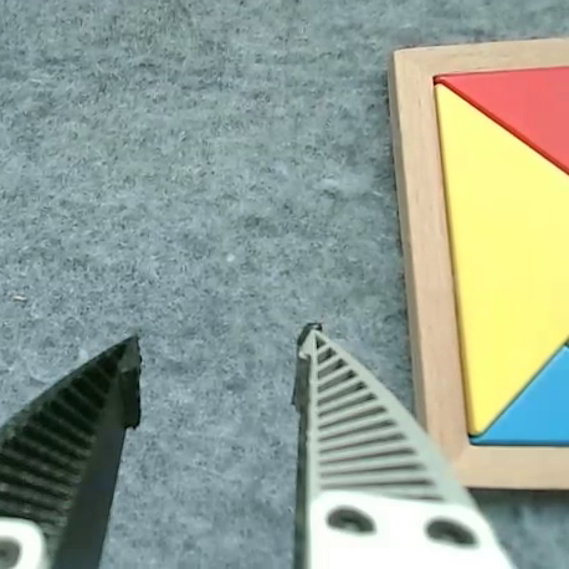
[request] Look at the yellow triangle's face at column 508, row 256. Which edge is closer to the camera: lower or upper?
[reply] lower
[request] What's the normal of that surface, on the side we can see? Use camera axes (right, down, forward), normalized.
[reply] (0.01, -0.19, -0.98)
